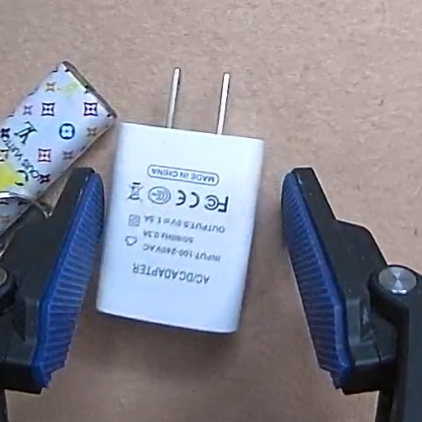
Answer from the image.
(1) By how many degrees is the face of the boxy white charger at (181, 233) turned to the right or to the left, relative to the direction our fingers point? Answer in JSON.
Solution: {"direction": "left", "degrees": 6}
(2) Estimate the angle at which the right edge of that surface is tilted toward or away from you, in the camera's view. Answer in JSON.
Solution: {"direction": "toward", "degrees": 6}
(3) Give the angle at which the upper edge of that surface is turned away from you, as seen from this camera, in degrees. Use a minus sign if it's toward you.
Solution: -5
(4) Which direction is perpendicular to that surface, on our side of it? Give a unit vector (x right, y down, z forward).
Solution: x=-0.05, y=0.04, z=-1.00
